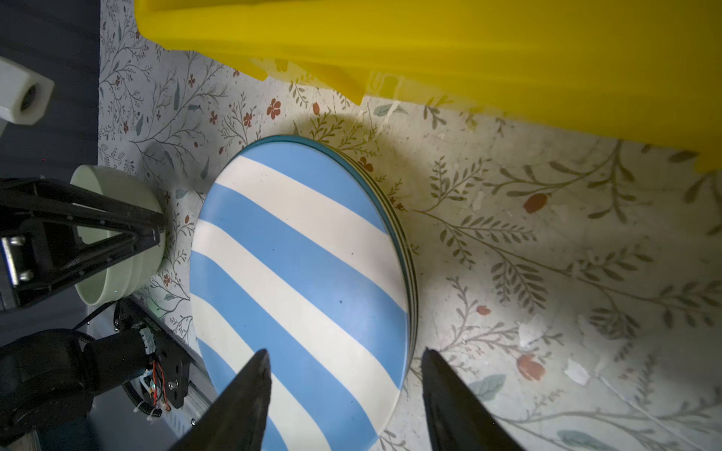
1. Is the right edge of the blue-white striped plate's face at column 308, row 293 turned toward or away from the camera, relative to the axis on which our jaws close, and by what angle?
33° toward
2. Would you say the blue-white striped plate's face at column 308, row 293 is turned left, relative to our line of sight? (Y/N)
Y
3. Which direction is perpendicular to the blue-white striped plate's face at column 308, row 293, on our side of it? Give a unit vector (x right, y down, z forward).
[-0.49, 0.06, -0.87]
